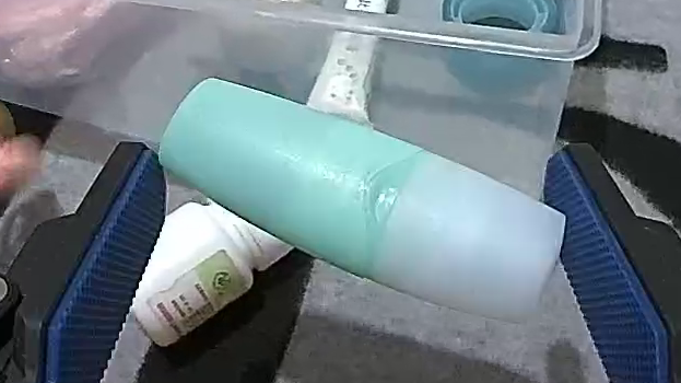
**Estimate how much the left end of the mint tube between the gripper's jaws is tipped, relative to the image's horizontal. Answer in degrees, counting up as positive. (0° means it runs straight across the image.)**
24

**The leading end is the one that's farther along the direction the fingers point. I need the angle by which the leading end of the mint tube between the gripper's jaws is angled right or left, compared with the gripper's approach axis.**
left by 62 degrees

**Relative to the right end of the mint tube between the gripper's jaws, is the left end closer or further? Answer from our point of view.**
further

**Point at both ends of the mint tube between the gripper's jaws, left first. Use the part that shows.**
x=173, y=113 and x=549, y=278

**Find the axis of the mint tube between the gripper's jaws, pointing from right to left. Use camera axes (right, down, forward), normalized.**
x=-0.87, y=-0.39, z=0.31

